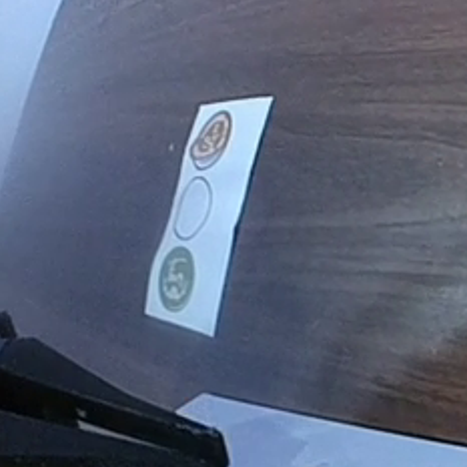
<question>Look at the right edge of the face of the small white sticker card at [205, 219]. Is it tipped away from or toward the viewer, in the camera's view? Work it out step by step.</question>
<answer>Normal (right, down, forward): (-0.79, -0.23, -0.56)
Result: toward</answer>
